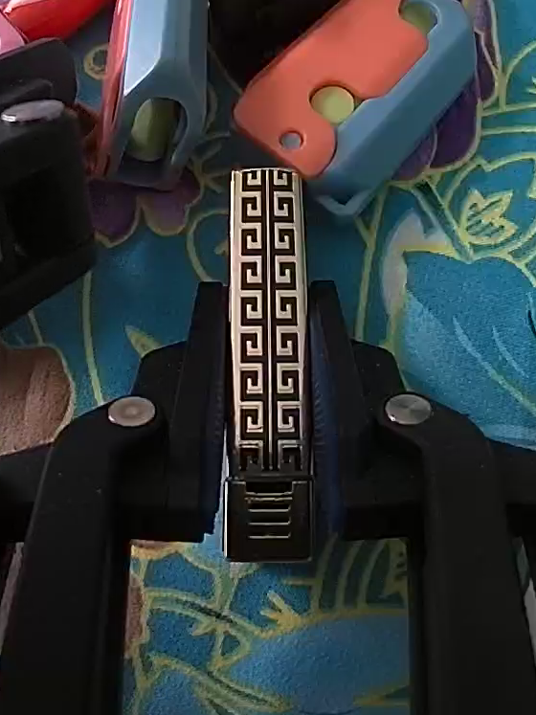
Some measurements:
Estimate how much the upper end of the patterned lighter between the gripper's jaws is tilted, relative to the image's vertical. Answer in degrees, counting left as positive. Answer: 0
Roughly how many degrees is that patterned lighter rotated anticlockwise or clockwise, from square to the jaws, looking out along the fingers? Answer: 0°
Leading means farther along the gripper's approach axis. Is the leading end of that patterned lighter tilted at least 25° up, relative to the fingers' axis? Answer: yes
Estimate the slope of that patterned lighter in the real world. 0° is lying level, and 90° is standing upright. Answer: 1°
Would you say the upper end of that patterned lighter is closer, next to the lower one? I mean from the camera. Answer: no
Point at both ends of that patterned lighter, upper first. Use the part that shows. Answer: (269, 167) and (269, 561)
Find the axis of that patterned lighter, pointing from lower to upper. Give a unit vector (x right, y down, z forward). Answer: (0.00, -0.99, 0.15)
